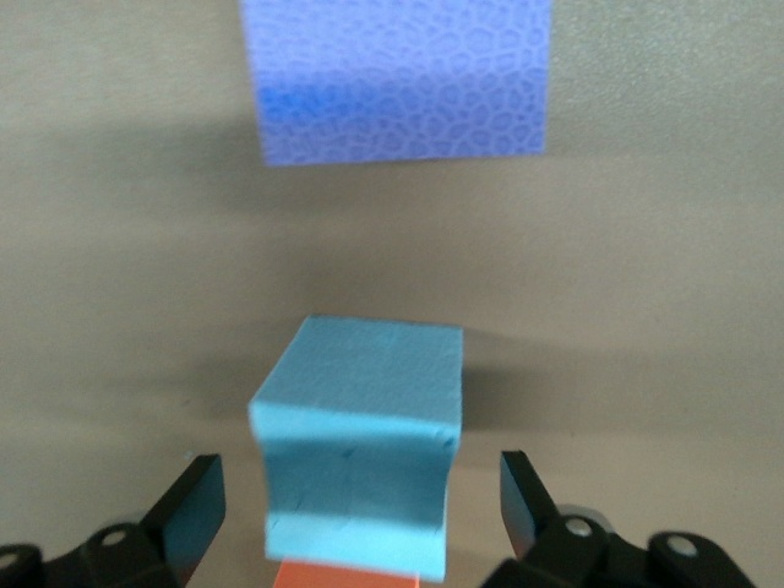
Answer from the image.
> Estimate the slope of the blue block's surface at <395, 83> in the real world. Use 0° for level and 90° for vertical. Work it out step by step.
Normal (right, down, forward): (-0.13, 0.41, -0.90)
Up: (-0.13, 0.39, -0.91)
Result: 2°
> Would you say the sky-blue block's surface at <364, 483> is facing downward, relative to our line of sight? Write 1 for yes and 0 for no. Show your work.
Normal (right, down, forward): (-0.15, 0.33, -0.93)
Result: 1
